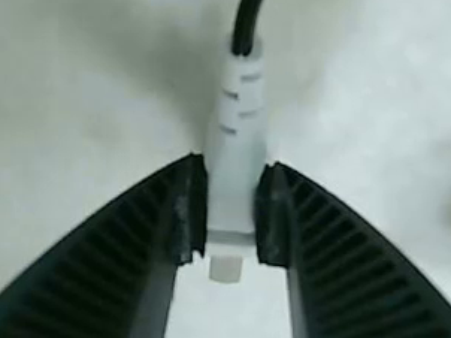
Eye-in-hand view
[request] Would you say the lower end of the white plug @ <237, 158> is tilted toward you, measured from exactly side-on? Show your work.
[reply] Ends: lower <223, 282>; upper <250, 40>
Axis, upper to lower (right, down, forward): (-0.08, 0.79, 0.61)
Result: No
